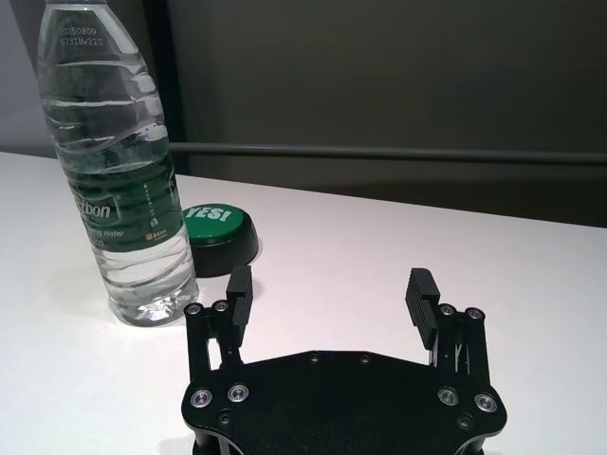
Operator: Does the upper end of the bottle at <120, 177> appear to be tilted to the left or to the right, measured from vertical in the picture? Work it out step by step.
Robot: Ends: upper <70, 0>; lower <162, 323>
Result: To the left.
